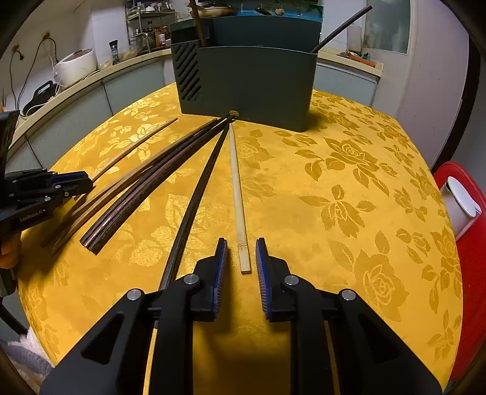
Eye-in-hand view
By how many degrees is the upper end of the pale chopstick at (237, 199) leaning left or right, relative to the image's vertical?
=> Left by 6°
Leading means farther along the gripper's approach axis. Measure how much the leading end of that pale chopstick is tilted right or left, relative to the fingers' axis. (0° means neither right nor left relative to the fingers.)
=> Left by 6°
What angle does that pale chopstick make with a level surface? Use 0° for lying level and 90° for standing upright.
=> 0°
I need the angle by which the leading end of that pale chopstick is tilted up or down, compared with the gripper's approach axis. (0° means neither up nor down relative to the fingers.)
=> Up by 35°
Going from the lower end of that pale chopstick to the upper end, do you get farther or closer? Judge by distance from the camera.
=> Farther
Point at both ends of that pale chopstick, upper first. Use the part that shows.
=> (230, 124) and (245, 273)
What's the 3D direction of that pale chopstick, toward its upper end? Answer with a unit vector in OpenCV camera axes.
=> [-0.10, -0.75, 0.65]
